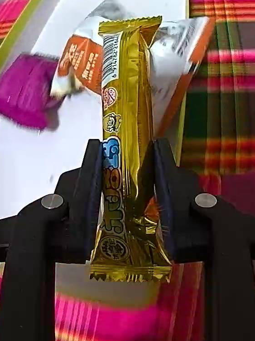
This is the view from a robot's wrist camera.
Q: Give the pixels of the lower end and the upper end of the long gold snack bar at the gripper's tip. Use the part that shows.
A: (129, 282) and (125, 17)
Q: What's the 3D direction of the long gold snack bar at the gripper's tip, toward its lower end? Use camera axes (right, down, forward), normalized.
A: (0.02, 0.99, -0.14)
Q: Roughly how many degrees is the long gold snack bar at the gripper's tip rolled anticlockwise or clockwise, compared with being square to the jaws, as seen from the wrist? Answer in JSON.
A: {"direction": "anticlockwise", "degrees": 1}
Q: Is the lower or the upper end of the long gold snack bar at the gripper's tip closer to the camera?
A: lower
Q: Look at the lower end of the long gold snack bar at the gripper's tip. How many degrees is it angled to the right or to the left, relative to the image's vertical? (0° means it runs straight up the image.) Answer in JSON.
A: {"direction": "right", "degrees": 1}
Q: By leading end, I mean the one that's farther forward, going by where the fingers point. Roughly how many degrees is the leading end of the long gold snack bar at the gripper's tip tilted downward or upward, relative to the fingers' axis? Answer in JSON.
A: {"direction": "up", "degrees": 47}
